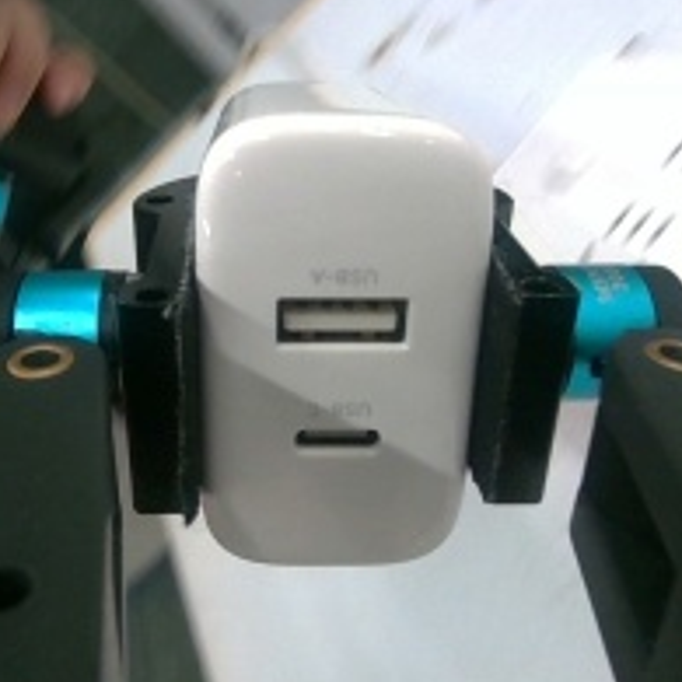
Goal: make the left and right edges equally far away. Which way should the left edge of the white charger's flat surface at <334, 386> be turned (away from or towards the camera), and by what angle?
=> Turn it 5 degrees away from the camera
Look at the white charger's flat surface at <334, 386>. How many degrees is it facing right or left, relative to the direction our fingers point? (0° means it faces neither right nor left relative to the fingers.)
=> 1 degree left
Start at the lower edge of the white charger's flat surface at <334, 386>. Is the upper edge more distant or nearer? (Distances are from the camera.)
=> Nearer
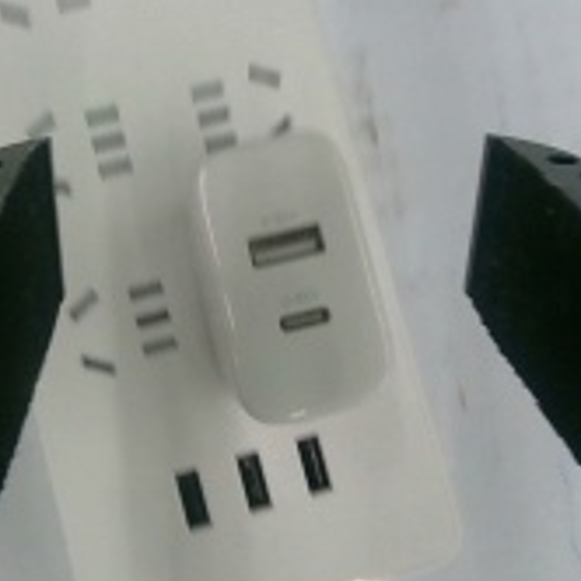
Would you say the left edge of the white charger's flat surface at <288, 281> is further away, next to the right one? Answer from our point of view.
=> No
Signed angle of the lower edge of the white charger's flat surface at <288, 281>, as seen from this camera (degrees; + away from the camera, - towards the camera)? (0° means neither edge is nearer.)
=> -5
